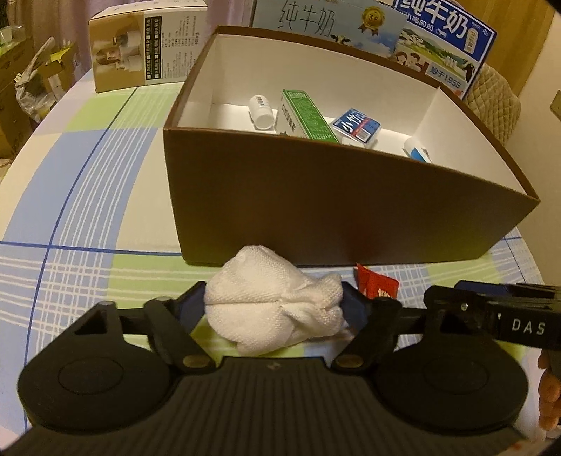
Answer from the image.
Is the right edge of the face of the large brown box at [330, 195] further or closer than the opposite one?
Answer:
Further
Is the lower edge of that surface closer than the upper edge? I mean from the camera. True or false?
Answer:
False
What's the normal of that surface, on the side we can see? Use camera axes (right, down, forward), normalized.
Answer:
x=0.09, y=0.82, z=-0.57
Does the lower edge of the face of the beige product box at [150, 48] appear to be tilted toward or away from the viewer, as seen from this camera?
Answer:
Away from the viewer
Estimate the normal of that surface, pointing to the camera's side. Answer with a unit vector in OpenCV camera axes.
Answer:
x=0.32, y=0.81, z=-0.49
